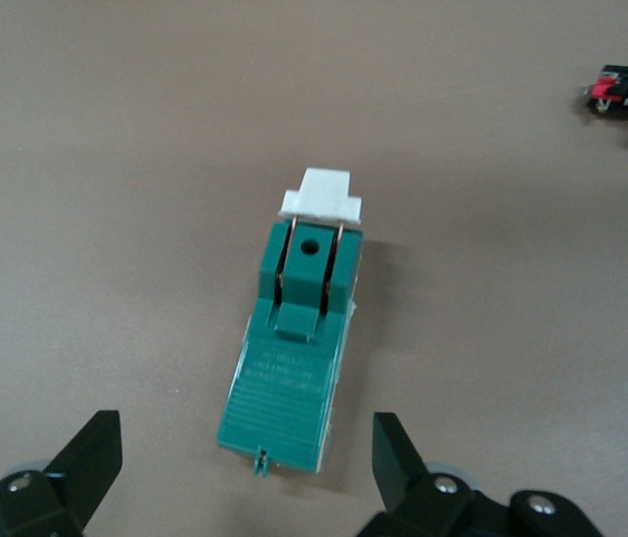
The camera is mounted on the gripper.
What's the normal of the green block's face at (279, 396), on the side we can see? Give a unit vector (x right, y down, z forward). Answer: [-0.04, -0.45, -0.89]
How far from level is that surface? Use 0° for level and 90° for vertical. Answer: 1°.
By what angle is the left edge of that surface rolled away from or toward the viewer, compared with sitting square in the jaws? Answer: 6° away.
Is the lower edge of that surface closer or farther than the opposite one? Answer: Closer.
